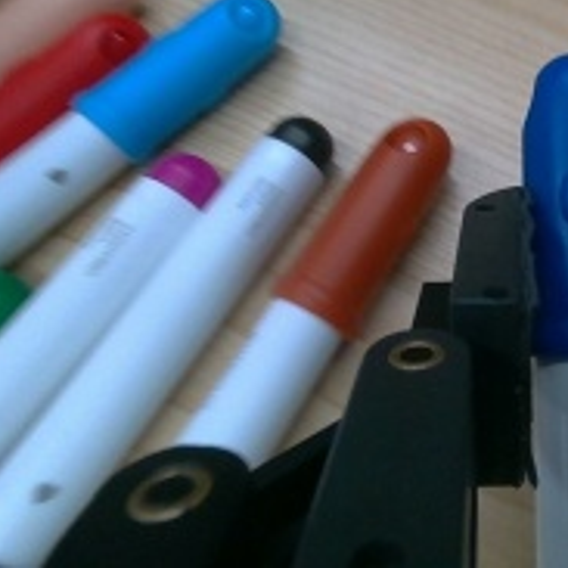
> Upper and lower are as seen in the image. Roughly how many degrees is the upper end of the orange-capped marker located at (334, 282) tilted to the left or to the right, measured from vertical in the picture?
32° right
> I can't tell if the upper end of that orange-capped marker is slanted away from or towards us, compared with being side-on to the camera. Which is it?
away
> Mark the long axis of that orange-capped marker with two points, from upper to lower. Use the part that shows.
(434, 122) and (220, 464)
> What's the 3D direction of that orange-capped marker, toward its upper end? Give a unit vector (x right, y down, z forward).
[0.52, -0.84, 0.14]
